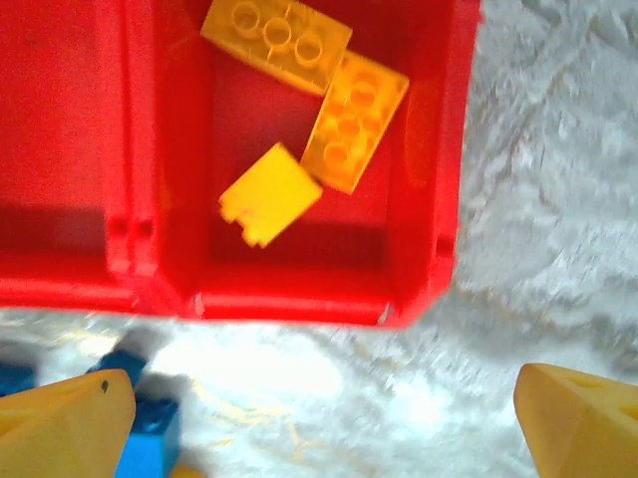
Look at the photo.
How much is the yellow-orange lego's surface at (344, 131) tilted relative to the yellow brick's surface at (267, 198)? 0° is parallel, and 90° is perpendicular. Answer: 12°
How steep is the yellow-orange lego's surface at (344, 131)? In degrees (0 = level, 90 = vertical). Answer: 13°
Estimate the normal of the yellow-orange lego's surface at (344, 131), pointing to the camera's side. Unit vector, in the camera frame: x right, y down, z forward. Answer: (-0.17, 0.32, -0.93)
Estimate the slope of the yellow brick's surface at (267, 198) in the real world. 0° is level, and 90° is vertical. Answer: 2°
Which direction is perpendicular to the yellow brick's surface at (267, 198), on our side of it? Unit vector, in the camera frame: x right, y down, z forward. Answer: (0.03, 0.25, -0.97)
